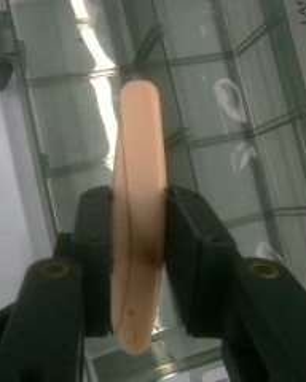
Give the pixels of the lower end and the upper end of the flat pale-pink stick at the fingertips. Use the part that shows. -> (x=134, y=354) and (x=141, y=80)
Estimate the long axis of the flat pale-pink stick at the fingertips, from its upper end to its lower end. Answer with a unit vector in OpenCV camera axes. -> [-0.03, 0.99, 0.14]
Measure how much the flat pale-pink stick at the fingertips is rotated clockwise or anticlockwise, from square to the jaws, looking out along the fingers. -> 0 deg
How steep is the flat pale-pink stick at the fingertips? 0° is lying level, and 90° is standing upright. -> 13 deg
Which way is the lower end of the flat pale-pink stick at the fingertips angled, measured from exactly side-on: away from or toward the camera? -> Away
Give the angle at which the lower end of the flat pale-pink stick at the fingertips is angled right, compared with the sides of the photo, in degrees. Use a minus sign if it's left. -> -2
